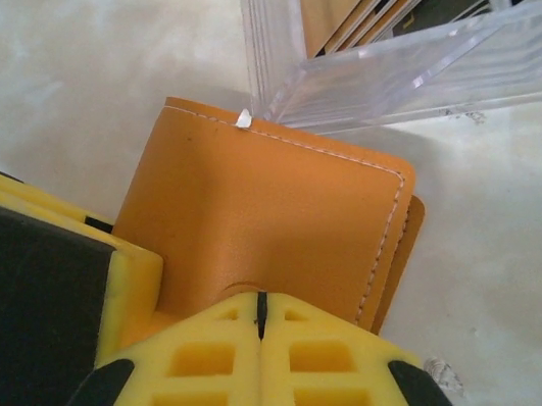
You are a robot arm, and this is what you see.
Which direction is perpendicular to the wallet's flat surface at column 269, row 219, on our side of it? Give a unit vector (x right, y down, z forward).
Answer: [-0.22, -0.02, -0.98]
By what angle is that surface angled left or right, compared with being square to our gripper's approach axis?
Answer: Left by 17°.
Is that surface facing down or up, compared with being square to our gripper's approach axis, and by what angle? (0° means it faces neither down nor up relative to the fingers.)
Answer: Up by 32°.
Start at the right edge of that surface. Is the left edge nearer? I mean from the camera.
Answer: No.
